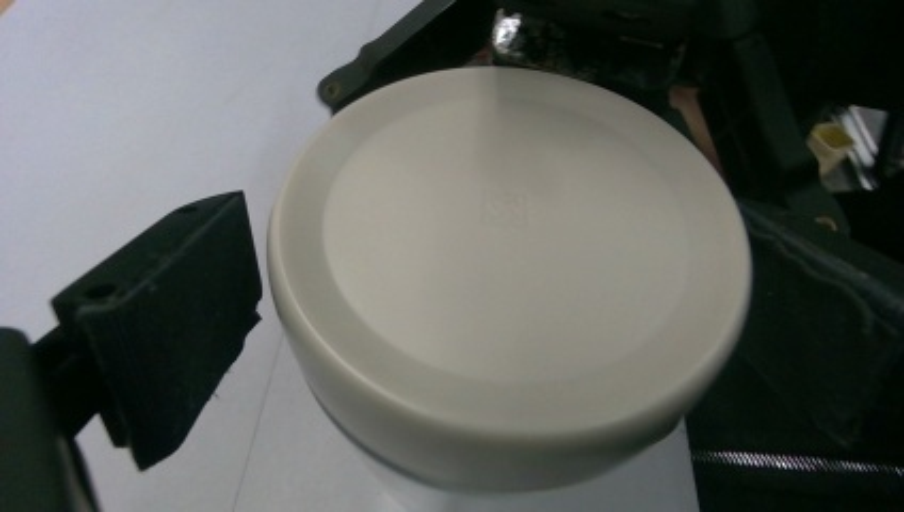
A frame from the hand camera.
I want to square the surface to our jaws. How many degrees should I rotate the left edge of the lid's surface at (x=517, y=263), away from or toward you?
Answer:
0°.
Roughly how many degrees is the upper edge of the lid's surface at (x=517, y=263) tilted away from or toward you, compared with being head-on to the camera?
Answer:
Away by 30°.
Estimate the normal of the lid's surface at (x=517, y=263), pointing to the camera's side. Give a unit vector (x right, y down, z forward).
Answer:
(0.00, -0.51, -0.86)
